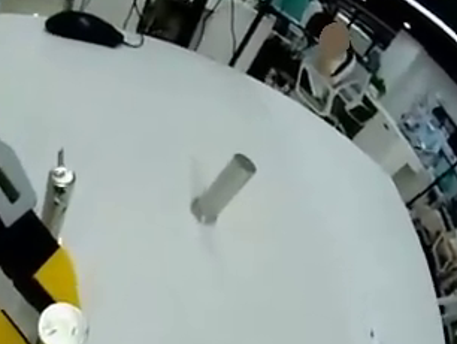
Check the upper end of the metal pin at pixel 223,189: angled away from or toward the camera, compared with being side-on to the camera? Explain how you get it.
Ends: upper 249,159; lower 197,218
Axis, lower to upper (right, down, forward): x=0.56, y=-0.64, z=-0.52
Result: toward

